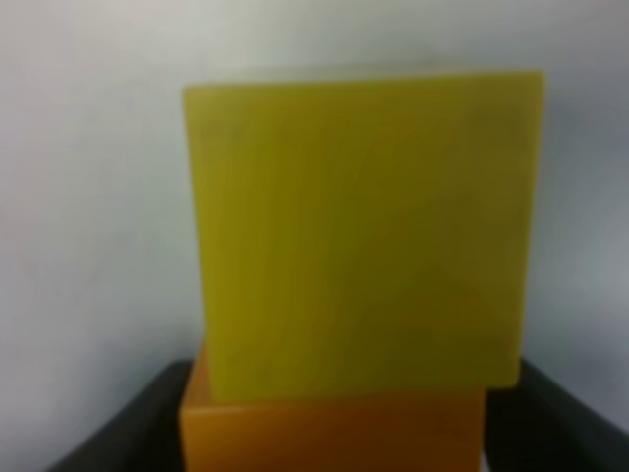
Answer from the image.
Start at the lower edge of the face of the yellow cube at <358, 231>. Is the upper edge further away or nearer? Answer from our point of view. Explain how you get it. Normal (right, down, forward): x=0.05, y=0.36, z=-0.93
Result: nearer
